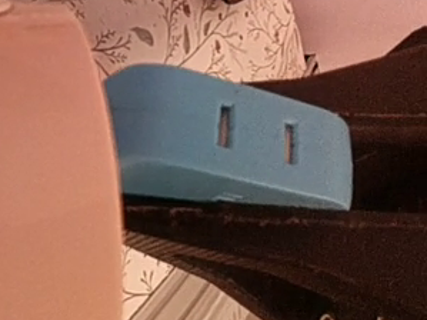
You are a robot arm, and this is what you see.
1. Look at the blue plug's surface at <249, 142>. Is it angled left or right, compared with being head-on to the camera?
Right
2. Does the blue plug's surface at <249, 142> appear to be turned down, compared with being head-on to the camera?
No
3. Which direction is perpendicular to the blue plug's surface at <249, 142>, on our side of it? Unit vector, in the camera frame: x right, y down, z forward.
(0.45, -0.26, -0.85)
